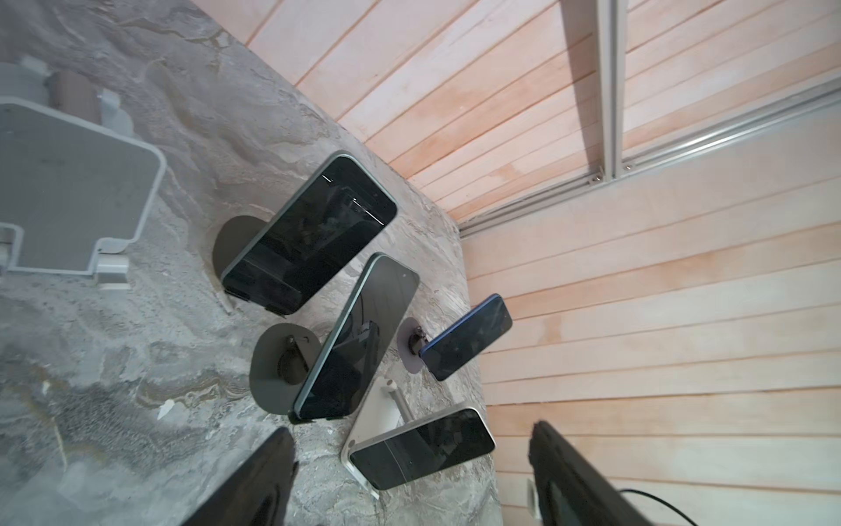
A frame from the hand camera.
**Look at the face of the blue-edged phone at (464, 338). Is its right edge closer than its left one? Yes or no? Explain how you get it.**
Normal (right, down, forward): [0.34, 0.34, -0.88]
Result: no

